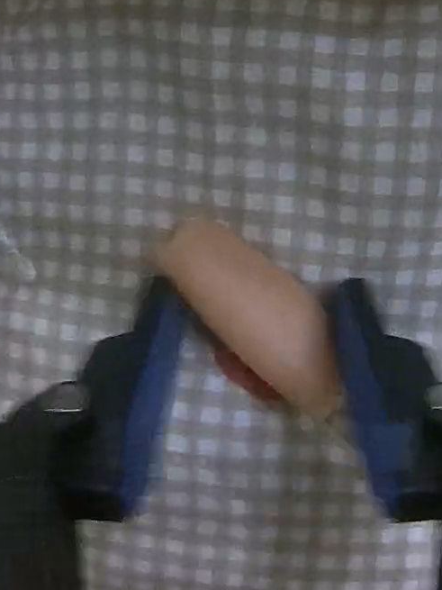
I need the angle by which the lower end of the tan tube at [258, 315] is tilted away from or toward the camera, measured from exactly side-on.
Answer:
7° toward the camera
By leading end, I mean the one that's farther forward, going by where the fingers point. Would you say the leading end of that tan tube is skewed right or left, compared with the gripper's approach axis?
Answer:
Left
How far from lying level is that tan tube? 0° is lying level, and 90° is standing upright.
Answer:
13°
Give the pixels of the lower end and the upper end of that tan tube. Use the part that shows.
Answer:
[339, 406] and [180, 222]
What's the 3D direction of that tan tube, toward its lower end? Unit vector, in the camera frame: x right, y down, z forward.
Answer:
[0.63, 0.76, -0.19]
